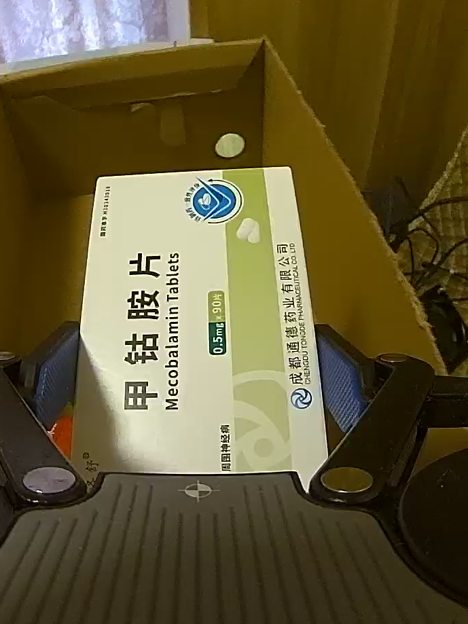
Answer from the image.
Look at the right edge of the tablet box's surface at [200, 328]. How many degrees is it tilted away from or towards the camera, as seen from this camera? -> 4 deg towards.
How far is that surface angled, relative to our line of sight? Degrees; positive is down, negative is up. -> -18
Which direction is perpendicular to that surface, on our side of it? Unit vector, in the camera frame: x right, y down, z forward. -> x=-0.01, y=-0.34, z=-0.94
